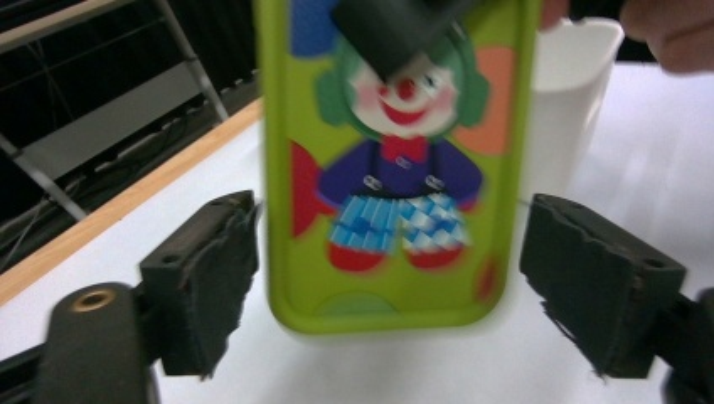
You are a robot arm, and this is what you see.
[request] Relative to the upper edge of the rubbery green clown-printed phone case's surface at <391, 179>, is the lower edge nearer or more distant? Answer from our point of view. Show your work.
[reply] Normal (right, down, forward): (0.08, 0.21, -0.97)
Result: More distant.
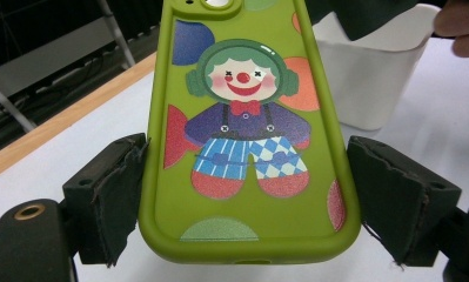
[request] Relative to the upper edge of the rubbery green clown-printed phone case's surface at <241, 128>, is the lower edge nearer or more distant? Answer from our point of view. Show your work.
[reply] Normal (right, down, forward): (0.06, -0.43, -0.90)
Result: Nearer.
